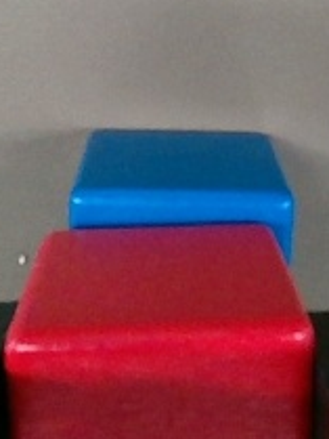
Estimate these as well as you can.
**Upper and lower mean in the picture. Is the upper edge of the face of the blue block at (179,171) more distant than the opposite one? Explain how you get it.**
Normal (right, down, forward): x=0.02, y=-0.92, z=-0.40
Result: yes

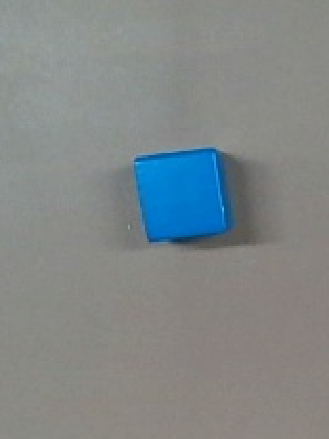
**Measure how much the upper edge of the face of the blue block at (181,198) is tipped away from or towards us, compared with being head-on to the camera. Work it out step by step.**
Normal (right, down, forward): x=-0.23, y=0.13, z=-0.97
Result: towards us by 6°

